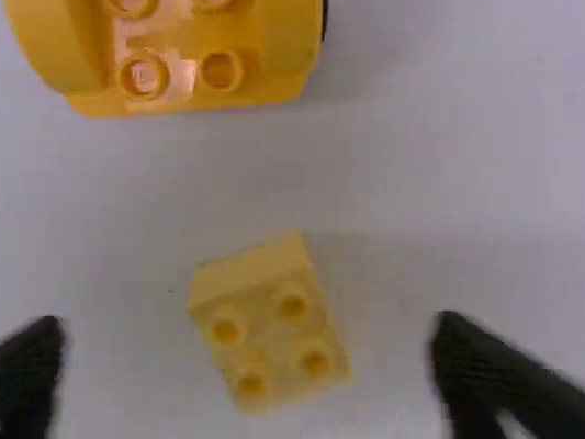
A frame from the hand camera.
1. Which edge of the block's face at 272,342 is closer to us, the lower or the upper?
Upper
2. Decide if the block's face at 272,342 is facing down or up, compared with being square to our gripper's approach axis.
Up
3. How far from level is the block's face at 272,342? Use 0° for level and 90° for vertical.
6 degrees
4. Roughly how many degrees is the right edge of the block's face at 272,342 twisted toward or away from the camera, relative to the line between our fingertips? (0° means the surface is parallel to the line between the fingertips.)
Toward by 3 degrees
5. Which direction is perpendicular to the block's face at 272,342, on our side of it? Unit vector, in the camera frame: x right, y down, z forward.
[0.04, 0.28, -0.96]
